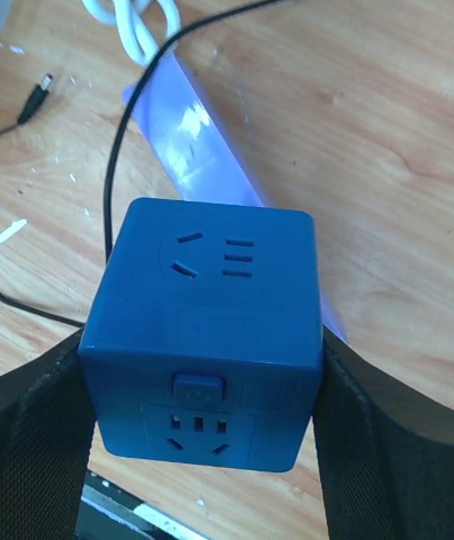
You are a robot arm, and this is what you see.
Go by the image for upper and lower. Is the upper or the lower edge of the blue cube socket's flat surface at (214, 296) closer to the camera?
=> lower
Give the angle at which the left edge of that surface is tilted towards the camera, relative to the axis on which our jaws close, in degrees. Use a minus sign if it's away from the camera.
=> 3
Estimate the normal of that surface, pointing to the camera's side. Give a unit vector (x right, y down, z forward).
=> (0.05, -0.65, -0.76)
